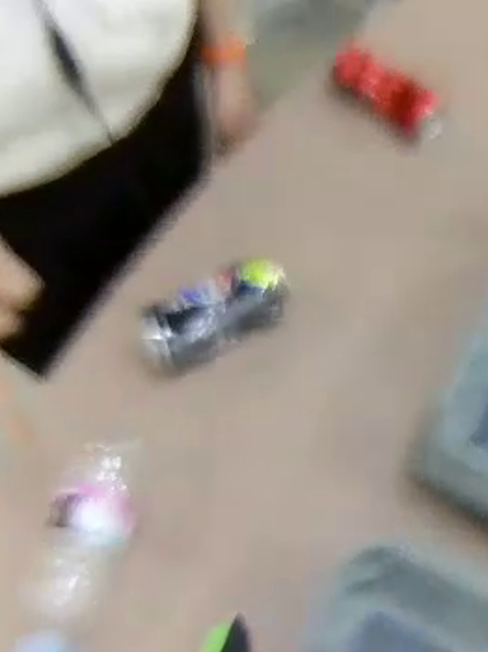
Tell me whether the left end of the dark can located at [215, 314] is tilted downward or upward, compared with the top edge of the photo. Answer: Downward.
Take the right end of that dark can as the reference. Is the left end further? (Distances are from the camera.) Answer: No.
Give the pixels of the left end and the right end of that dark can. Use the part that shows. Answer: [144, 352] and [286, 278]
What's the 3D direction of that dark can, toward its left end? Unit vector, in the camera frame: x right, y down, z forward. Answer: [-0.86, 0.45, -0.22]
